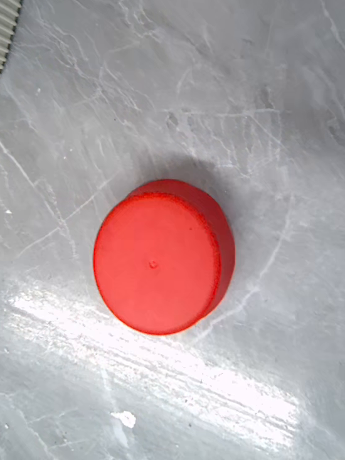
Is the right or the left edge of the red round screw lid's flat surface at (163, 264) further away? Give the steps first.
Normal (right, down, forward): x=-0.22, y=0.13, z=-0.97
Result: Left

